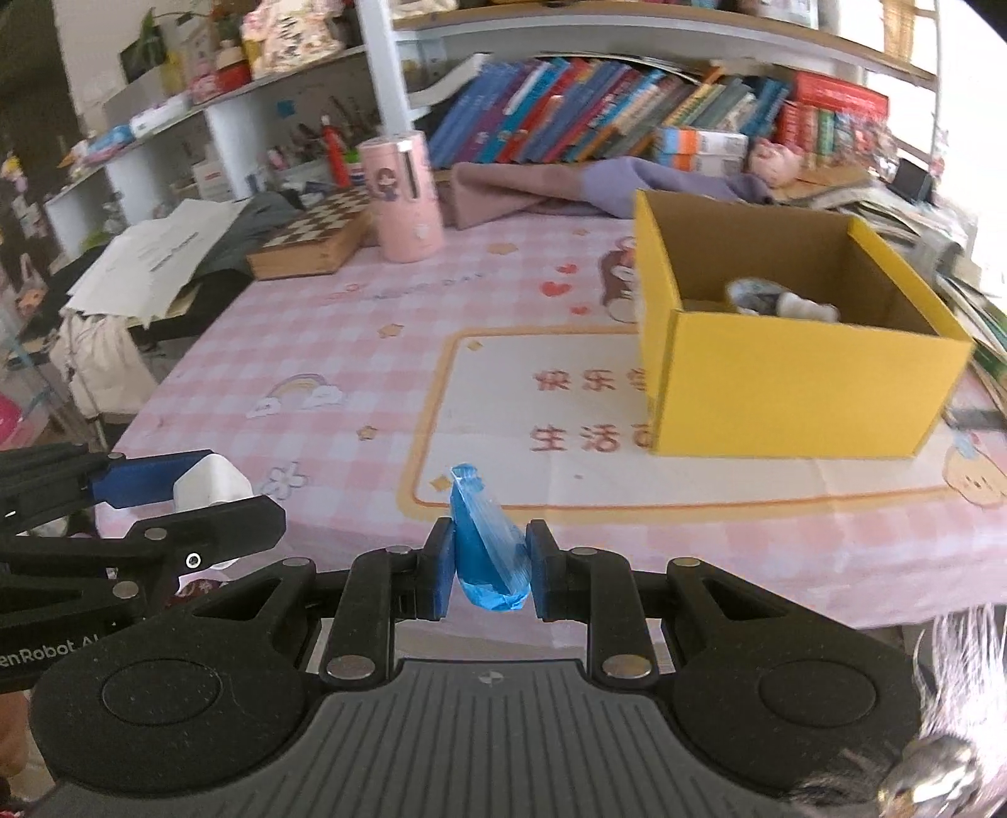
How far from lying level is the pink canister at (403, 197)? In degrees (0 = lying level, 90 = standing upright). 90°
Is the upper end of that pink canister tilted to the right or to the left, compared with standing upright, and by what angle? 0°
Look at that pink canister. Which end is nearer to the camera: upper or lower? the upper end
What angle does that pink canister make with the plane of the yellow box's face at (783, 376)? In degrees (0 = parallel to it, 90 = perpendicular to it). 0°
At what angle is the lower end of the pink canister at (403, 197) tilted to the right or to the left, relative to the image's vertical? 13° to the right
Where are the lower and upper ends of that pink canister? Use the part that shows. (417, 260) and (389, 135)
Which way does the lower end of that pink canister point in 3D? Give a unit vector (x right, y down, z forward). x=0.10, y=0.71, z=0.69
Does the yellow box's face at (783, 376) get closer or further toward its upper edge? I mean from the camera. closer
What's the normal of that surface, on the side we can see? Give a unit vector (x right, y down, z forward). x=-0.14, y=0.70, z=-0.70
